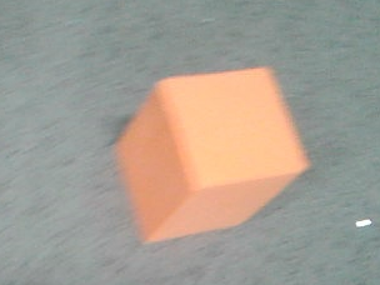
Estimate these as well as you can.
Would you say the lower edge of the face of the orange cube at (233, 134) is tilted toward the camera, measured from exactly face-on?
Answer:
Yes.
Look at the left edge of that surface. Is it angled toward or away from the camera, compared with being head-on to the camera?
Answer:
Toward.
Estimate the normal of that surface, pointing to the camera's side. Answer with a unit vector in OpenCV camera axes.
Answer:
(0.42, -0.51, -0.75)
